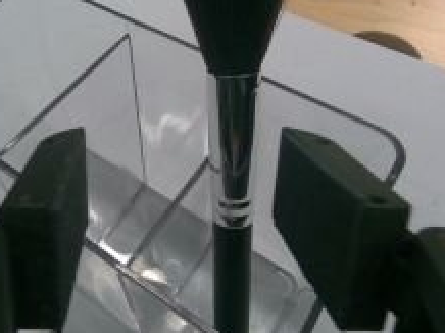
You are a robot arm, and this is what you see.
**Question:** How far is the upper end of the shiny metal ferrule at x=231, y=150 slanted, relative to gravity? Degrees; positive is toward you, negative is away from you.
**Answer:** -26

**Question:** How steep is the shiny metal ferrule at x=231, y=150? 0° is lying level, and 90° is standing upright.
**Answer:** 62 degrees.

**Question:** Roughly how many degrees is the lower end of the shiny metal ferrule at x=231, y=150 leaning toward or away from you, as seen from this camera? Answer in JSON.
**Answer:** {"direction": "away", "degrees": 30}

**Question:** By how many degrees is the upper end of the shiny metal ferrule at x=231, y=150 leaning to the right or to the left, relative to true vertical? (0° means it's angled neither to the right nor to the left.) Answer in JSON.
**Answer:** {"direction": "left", "degrees": 11}

